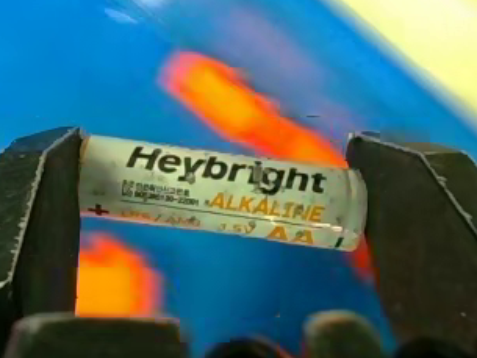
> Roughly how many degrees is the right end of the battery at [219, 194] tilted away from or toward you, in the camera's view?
Away by 3°
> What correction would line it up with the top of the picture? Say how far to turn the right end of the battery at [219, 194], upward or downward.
Turn it up by 10°
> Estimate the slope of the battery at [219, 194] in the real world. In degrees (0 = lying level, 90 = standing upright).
7°
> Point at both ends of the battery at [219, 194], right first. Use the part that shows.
[365, 220] and [78, 170]
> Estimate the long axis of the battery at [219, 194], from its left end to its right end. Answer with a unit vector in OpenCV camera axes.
x=0.98, y=0.17, z=0.07
